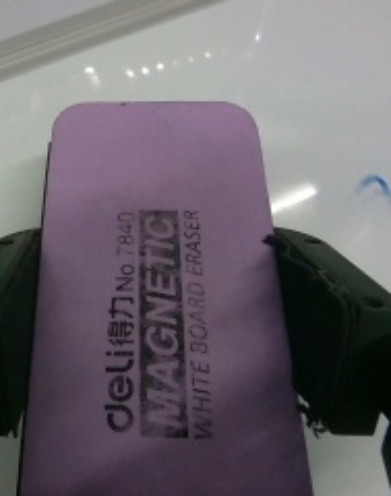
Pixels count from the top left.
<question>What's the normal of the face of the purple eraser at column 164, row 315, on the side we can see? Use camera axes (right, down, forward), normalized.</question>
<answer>(0.16, -0.42, -0.89)</answer>
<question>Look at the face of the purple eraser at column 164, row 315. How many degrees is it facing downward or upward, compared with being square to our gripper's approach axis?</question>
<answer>42 degrees up.</answer>
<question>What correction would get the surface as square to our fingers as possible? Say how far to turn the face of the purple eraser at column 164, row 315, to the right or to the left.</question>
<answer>Turn it 1 degree right.</answer>
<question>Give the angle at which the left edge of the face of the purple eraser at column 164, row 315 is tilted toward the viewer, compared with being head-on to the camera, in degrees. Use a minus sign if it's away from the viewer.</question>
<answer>6</answer>
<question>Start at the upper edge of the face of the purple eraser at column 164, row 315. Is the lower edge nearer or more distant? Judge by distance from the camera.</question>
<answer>Nearer.</answer>
